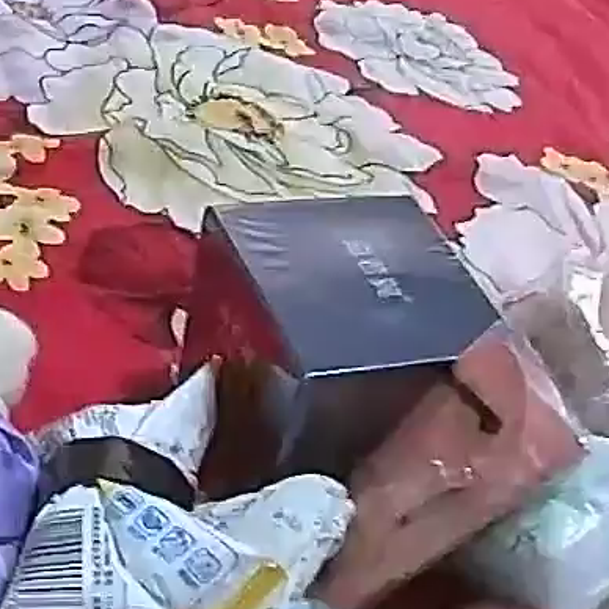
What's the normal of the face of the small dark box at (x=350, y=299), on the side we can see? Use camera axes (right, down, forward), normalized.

[0.23, -0.74, -0.64]

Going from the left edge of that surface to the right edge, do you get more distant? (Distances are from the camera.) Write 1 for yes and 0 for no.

1

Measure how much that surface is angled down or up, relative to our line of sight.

50 degrees up.

